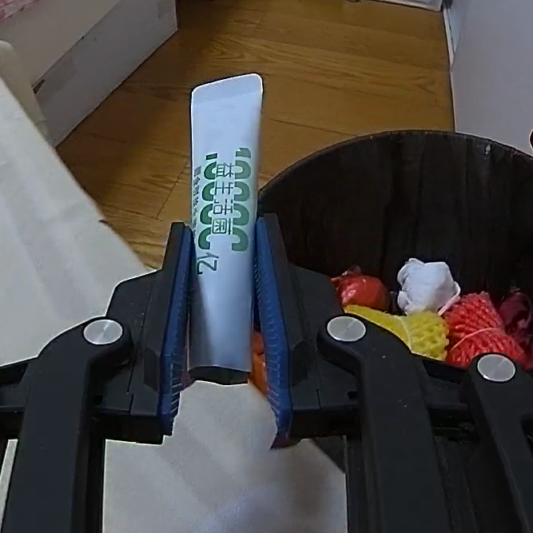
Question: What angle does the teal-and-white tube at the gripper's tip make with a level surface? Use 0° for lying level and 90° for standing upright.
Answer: 10°.

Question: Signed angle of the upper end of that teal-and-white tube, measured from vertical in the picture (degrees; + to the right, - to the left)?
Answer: 2

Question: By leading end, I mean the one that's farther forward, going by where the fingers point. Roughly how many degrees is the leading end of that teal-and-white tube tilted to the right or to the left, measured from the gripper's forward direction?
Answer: 3° to the right.

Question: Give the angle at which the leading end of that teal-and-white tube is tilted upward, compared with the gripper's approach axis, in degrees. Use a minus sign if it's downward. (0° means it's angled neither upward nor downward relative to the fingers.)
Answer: 34

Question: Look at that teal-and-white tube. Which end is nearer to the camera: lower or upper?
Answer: The lower end.

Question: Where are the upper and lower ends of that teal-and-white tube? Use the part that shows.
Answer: x=229, y=73 and x=218, y=382

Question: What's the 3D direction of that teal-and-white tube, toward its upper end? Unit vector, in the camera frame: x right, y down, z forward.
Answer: x=-0.01, y=-0.92, z=0.40

